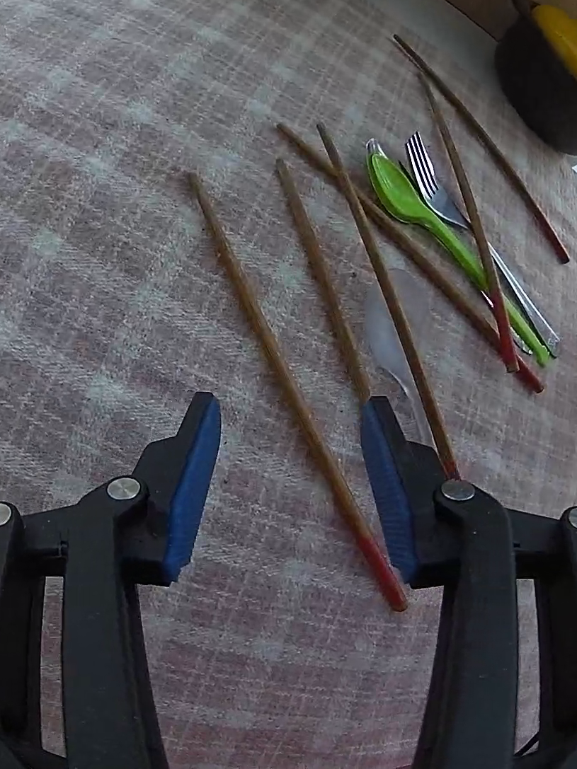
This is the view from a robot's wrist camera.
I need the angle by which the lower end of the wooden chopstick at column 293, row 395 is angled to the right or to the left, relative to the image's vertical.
26 degrees right

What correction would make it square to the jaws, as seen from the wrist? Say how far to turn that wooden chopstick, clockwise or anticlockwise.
turn it 28 degrees clockwise

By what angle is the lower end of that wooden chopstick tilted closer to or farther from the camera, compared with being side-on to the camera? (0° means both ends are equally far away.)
8 degrees farther

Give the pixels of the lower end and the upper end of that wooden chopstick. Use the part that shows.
column 402, row 610 and column 189, row 172

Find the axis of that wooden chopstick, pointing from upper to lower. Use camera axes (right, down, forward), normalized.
x=0.43, y=0.90, z=0.07

